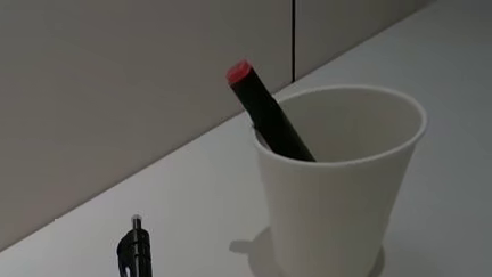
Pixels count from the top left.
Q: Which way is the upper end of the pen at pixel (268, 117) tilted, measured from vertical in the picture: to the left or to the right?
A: to the left
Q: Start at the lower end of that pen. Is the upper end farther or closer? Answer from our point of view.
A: closer
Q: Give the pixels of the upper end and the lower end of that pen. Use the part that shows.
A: (232, 67) and (304, 167)
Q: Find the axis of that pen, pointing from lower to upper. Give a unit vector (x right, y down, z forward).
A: [-0.57, -0.73, -0.39]
